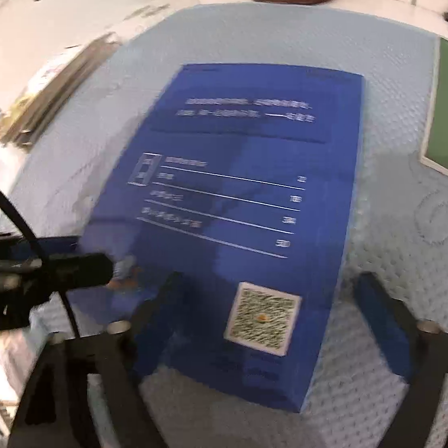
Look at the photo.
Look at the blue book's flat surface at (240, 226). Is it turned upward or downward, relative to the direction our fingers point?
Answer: Up
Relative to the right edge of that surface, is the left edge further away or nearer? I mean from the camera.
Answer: Further away
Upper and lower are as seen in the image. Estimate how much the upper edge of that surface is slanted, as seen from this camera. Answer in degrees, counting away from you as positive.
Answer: 20
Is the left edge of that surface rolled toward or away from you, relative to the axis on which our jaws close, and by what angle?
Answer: Away by 8°
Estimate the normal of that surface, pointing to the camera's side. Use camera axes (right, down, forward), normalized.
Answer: [-0.30, -0.34, -0.89]
